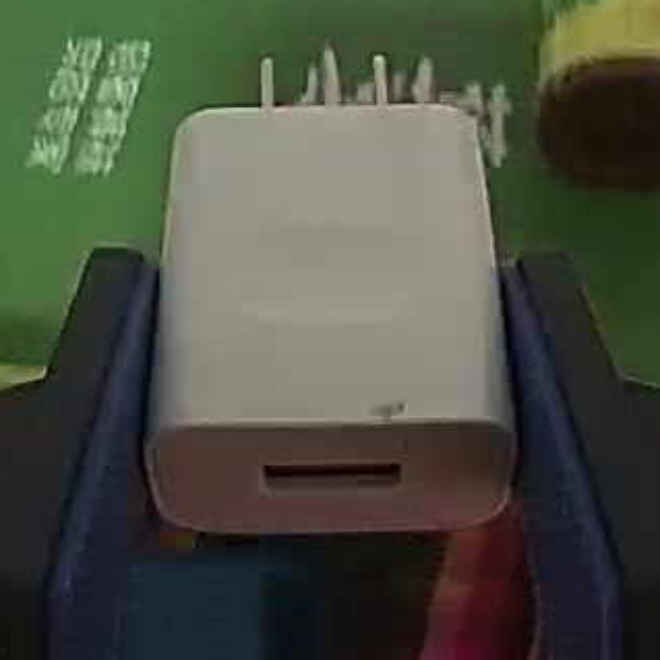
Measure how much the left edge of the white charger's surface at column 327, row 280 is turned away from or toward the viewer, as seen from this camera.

4° away

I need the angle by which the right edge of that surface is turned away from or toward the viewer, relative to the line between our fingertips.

4° toward

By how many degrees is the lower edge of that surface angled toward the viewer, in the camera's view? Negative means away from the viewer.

34

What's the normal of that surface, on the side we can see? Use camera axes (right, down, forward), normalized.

[-0.06, -0.53, -0.84]

